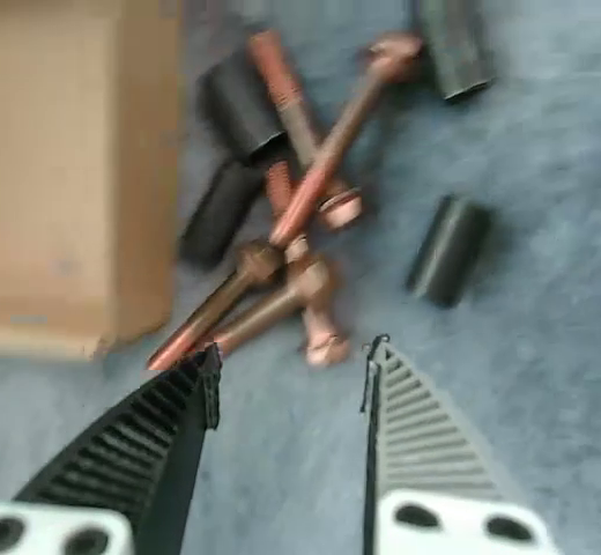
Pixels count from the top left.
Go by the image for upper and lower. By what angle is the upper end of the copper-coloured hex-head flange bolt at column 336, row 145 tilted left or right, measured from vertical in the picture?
31° right
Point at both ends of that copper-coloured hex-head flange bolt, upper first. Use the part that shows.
column 406, row 30 and column 275, row 245
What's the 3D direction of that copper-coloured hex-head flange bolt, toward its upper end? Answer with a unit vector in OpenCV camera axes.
[0.52, -0.82, -0.24]
